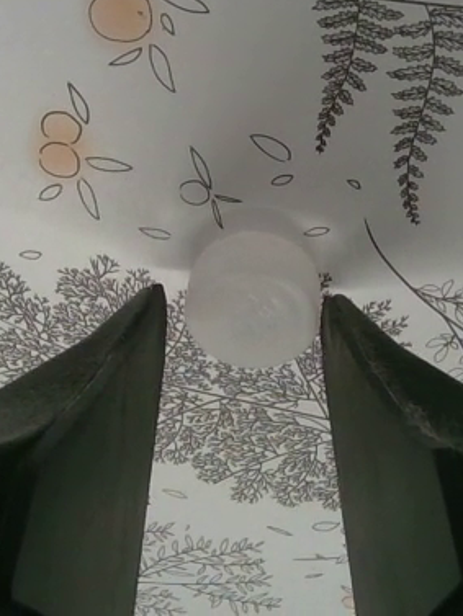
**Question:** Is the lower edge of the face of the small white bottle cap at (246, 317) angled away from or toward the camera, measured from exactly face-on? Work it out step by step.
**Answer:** Normal (right, down, forward): (0.02, 0.45, -0.89)
Result: away

